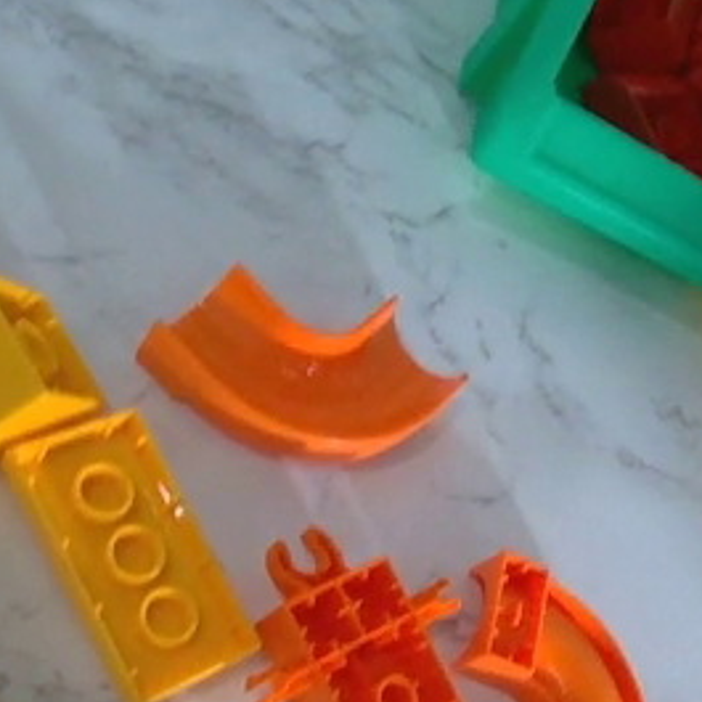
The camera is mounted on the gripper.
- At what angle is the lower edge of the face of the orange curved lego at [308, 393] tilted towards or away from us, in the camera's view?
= 39° towards
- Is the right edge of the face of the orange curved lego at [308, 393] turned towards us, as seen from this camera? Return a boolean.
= false
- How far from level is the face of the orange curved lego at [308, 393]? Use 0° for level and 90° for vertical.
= 11°
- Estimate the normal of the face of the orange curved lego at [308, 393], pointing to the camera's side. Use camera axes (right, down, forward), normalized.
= [0.44, -0.60, -0.67]
